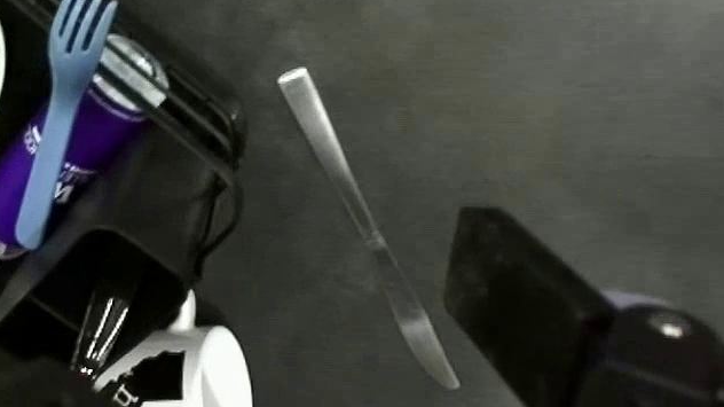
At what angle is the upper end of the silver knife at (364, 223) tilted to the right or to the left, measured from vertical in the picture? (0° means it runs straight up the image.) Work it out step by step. Ends: upper (288, 71); lower (448, 390)
Result: To the left by 27°.
